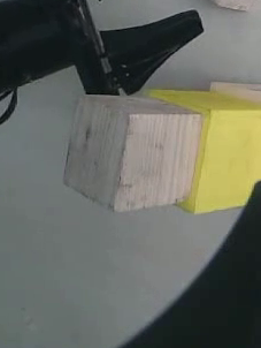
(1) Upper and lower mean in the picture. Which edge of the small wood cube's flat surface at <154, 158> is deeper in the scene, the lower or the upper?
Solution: the lower edge
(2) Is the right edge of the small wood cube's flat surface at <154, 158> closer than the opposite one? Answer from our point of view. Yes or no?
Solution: no
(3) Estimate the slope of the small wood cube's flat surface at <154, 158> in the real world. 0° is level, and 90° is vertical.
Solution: 88 deg
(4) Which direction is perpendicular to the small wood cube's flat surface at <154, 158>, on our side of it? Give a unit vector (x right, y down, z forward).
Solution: x=0.57, y=0.21, z=-0.79
